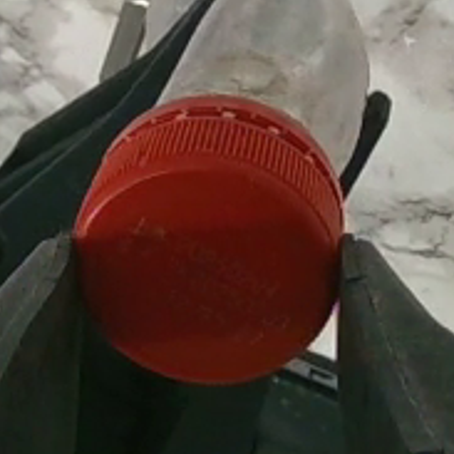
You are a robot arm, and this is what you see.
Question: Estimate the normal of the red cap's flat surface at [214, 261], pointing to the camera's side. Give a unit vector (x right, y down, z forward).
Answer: (-0.09, 0.48, -0.87)

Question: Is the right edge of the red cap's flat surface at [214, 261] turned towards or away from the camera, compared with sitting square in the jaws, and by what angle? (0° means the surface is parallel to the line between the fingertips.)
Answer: 3° towards the camera.

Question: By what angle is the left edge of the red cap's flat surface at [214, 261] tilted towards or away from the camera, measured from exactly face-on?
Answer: 7° away from the camera.

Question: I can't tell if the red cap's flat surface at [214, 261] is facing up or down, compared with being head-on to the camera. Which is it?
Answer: Down.

